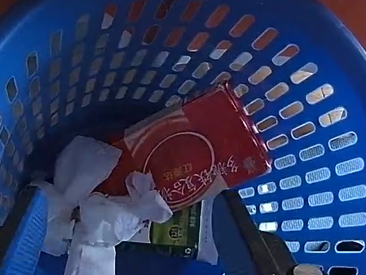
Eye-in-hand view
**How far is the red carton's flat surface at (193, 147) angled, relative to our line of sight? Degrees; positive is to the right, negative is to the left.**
-15

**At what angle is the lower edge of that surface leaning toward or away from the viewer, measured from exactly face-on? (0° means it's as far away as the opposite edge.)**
21 degrees away

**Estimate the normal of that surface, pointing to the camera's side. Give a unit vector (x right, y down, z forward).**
[-0.27, 0.32, -0.91]

